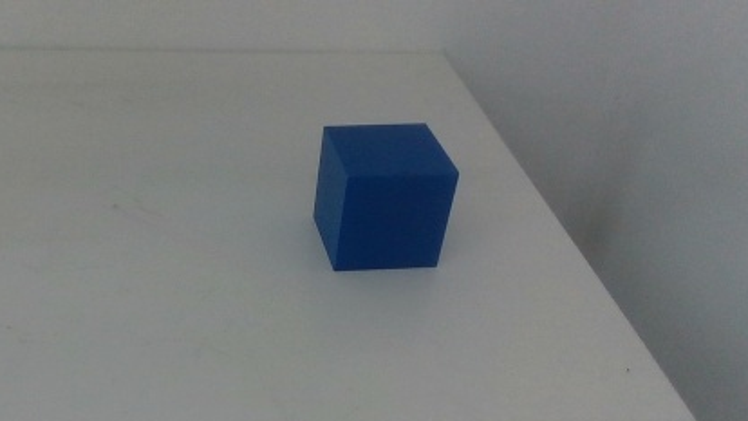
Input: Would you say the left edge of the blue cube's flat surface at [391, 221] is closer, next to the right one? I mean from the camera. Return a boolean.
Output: true
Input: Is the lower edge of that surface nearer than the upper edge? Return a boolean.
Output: false
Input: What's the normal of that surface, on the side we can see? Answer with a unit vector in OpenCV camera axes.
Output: (0.23, 0.57, -0.79)
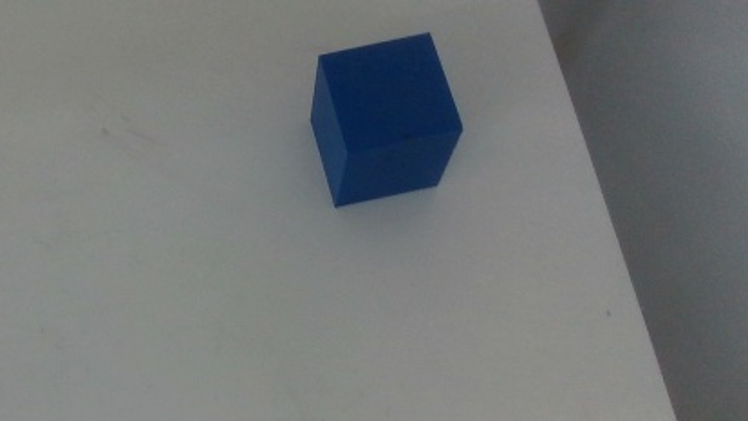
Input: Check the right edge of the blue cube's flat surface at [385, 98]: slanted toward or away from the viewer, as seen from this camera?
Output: away
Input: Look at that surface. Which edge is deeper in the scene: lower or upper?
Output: upper
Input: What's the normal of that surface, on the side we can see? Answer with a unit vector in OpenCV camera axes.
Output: (0.12, -0.45, -0.88)
